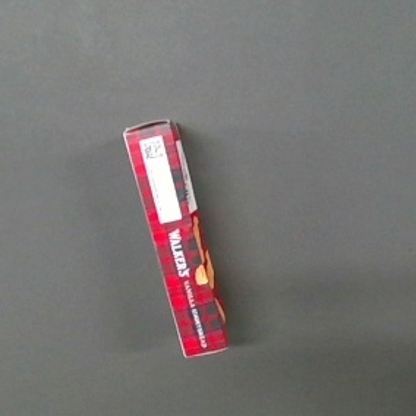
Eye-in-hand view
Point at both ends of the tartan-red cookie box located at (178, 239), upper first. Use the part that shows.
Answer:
(147, 123) and (209, 352)
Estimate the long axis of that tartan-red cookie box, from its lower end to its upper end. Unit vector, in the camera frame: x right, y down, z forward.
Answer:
[-0.24, -0.96, -0.13]
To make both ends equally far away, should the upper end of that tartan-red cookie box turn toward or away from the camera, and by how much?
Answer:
Turn it 10° away from the camera
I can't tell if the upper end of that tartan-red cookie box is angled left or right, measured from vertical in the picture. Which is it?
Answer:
Left
